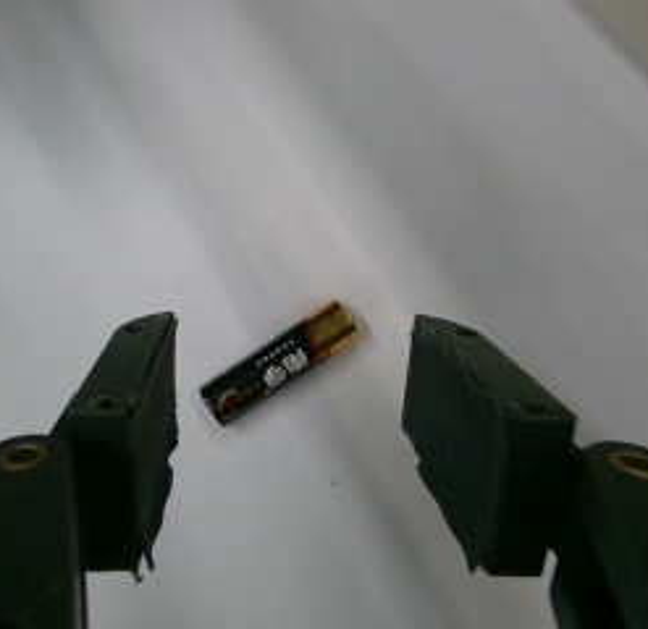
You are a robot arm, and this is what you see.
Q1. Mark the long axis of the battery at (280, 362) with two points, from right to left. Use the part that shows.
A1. (352, 316) and (208, 407)

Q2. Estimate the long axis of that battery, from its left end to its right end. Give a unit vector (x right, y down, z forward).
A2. (0.83, -0.53, 0.14)

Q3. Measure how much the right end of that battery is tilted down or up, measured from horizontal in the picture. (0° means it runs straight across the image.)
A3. Up by 32 degrees.

